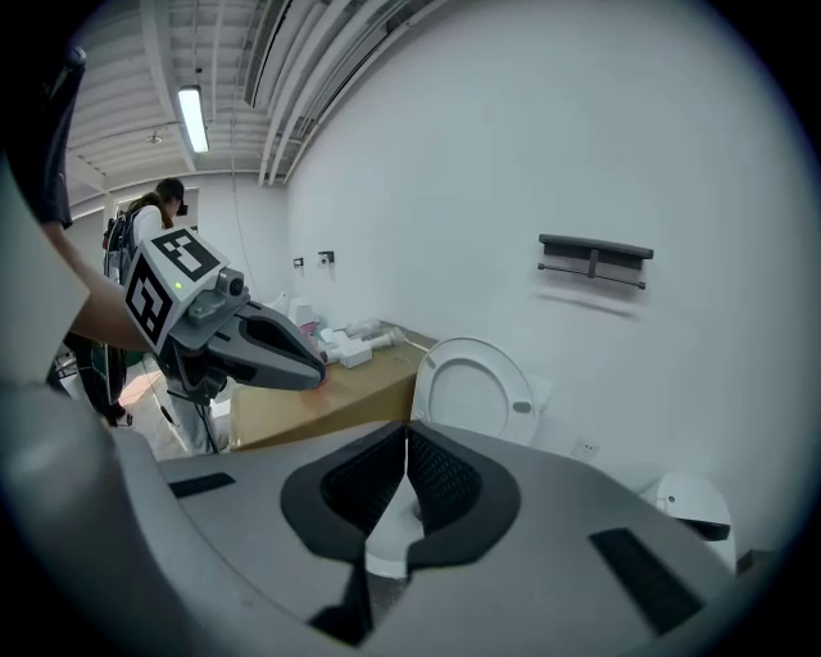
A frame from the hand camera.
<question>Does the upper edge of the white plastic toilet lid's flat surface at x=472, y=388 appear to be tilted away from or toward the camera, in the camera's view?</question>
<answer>Toward the camera.</answer>
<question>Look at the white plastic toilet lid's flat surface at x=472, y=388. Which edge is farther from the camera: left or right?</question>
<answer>The left edge.</answer>
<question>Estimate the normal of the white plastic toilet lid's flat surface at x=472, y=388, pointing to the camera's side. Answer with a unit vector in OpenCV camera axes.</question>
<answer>(-0.72, 0.21, -0.66)</answer>
